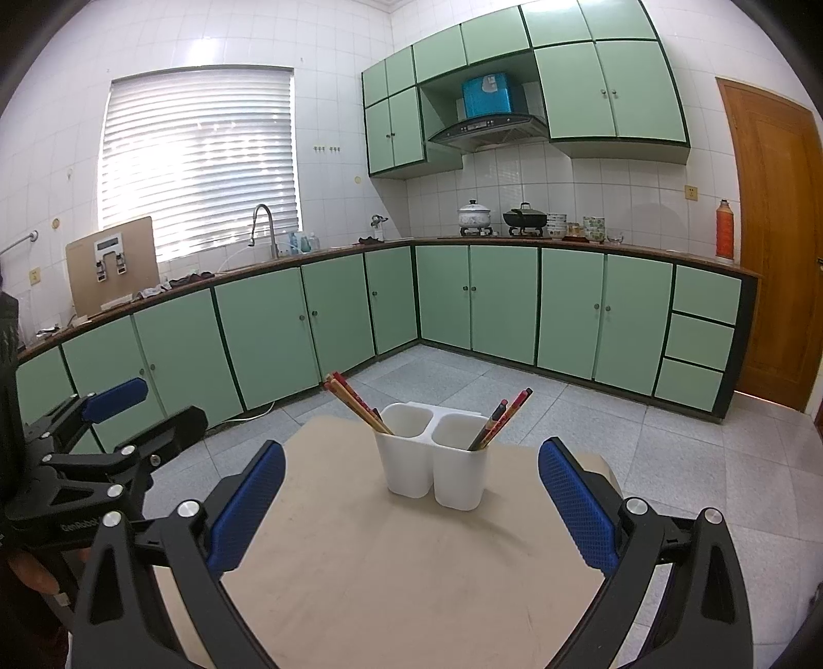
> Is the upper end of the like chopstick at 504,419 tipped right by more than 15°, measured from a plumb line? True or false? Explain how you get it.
Ends: upper 529,388; lower 478,450
Axis, lower to upper (right, down, forward): x=0.28, y=-0.75, z=-0.60
Up: x=-0.08, y=-0.95, z=-0.32
Result: true
